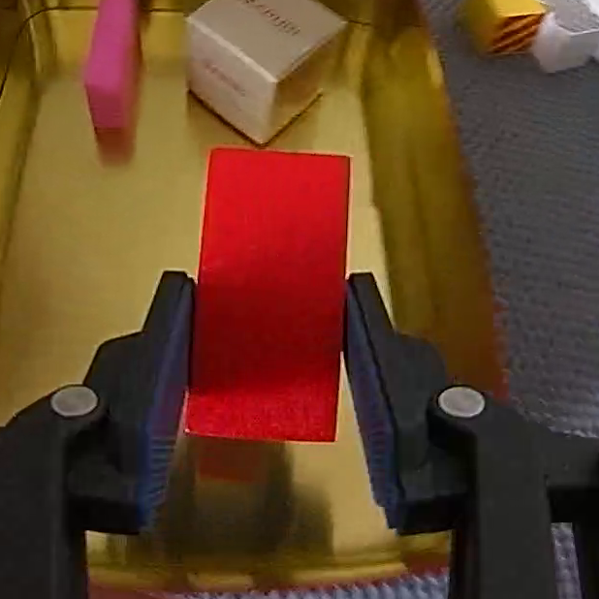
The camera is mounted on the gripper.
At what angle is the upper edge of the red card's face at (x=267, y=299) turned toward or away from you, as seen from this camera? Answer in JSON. {"direction": "none", "degrees": 0}
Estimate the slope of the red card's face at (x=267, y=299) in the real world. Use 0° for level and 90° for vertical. 19°
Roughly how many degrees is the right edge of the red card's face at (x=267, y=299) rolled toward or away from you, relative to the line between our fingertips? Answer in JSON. {"direction": "toward", "degrees": 2}
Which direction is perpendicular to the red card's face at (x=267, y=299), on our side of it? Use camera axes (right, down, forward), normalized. (0.02, 0.00, -1.00)
